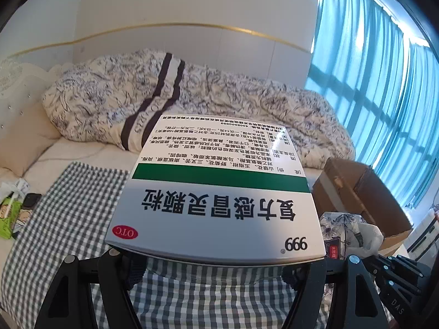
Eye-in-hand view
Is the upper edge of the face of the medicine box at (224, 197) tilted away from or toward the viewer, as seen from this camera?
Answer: Away from the viewer.
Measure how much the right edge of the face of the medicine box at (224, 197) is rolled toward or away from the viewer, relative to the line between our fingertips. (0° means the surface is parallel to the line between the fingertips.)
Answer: Away from the viewer by 2 degrees.
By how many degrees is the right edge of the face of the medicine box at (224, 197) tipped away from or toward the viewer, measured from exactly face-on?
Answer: Away from the viewer by 8 degrees.
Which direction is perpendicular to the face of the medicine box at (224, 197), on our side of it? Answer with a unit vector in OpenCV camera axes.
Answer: [0.09, -0.66, -0.75]
